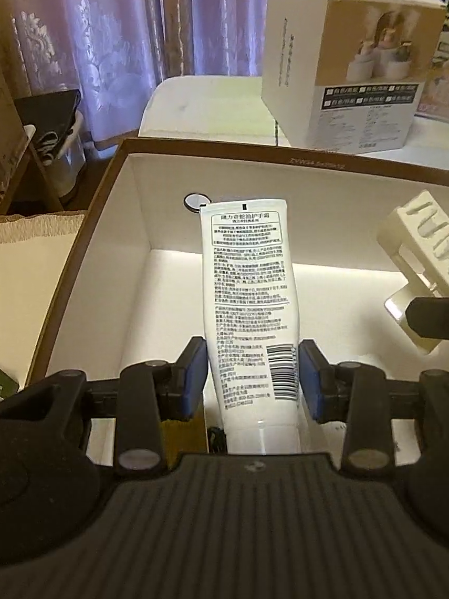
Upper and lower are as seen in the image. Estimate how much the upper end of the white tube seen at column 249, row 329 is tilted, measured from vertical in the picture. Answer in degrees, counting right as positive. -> -5
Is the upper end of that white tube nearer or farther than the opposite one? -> Farther
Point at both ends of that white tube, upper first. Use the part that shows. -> column 239, row 200 and column 260, row 456
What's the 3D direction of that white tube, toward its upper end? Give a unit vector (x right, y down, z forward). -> [-0.05, -0.91, 0.41]
